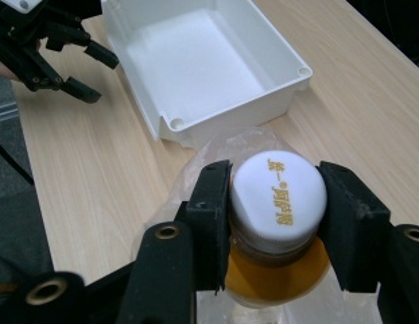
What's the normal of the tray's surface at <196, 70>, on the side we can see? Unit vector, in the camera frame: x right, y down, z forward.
[-0.09, -0.46, -0.88]

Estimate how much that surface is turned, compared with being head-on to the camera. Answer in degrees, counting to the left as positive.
9

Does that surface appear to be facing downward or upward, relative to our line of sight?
Upward

